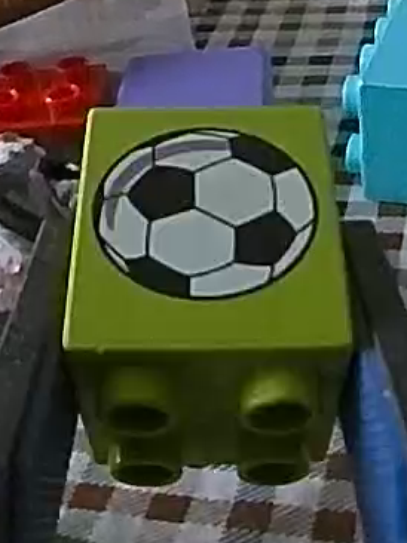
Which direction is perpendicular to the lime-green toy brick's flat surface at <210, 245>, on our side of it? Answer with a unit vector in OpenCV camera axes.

[-0.01, -0.56, -0.83]

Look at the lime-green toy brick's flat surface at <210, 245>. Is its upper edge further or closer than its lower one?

Further.

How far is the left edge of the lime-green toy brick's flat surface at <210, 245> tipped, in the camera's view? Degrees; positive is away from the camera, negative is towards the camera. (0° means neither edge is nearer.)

0

